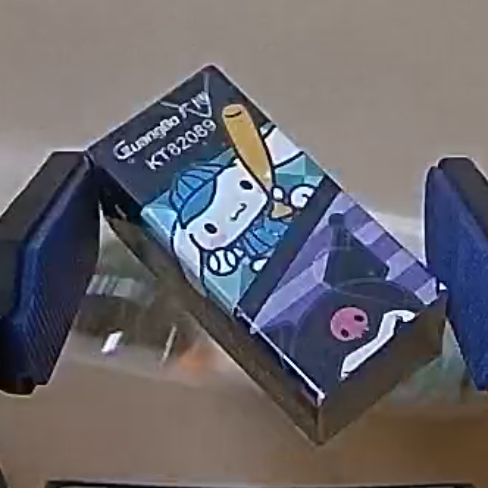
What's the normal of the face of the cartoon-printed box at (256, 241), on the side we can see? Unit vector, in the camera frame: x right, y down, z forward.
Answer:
[-0.05, -0.43, -0.90]
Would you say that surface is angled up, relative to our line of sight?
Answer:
Yes.
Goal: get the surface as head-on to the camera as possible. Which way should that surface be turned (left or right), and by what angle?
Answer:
Turn it right by 2 deg.
